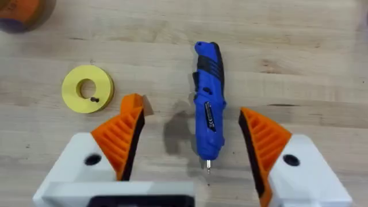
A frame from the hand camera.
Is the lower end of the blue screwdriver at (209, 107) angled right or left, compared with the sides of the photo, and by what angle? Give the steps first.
Ends: lower (208, 173); upper (210, 41)
Result: left by 1 deg
